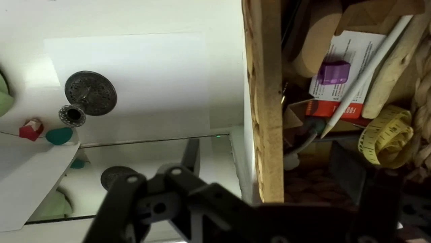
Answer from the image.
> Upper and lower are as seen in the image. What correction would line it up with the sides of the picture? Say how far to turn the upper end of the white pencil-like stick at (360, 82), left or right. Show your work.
Ends: upper (408, 14); lower (321, 138)
Result: turn it 35° left
